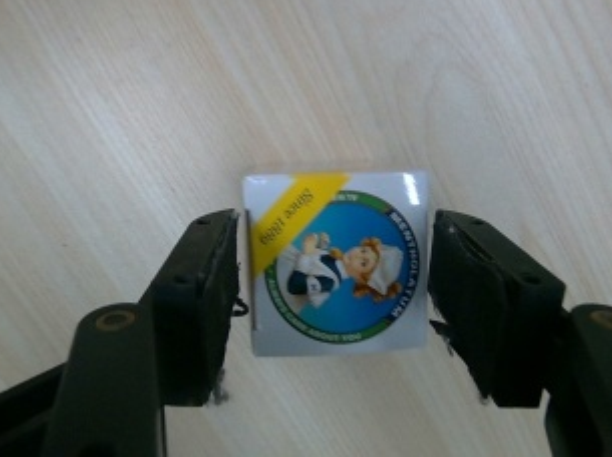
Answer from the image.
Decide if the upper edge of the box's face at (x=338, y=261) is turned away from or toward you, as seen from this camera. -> Toward me
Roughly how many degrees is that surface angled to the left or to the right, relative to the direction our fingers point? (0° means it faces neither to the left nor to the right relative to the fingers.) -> 0 degrees
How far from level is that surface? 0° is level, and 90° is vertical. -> 4 degrees
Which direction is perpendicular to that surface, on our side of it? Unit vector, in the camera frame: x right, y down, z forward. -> [0.03, 0.12, -0.99]
